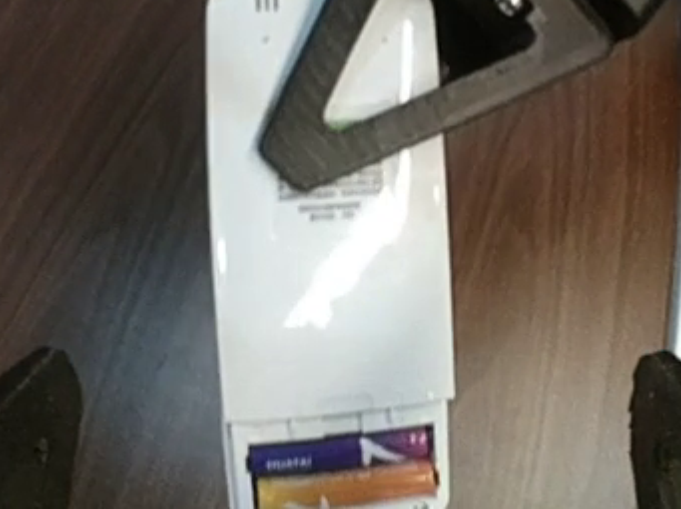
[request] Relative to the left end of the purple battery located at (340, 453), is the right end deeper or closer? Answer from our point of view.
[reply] deeper
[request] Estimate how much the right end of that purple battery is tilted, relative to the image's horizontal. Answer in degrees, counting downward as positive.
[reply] -7
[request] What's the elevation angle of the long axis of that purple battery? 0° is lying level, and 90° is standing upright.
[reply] 4 degrees
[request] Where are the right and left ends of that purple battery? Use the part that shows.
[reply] (432, 440) and (247, 462)
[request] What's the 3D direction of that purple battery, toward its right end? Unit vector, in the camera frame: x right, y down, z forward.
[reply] [0.98, -0.07, 0.17]
